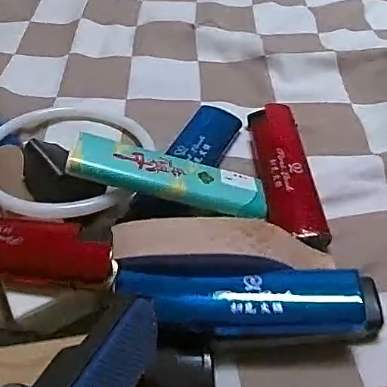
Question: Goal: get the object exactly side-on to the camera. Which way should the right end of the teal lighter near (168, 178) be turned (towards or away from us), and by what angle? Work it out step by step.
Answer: Ends: right (268, 204); left (70, 151)
Axis, left to right (right, down, forward): [0.95, 0.24, 0.20]
Result: turn it 9 deg towards us

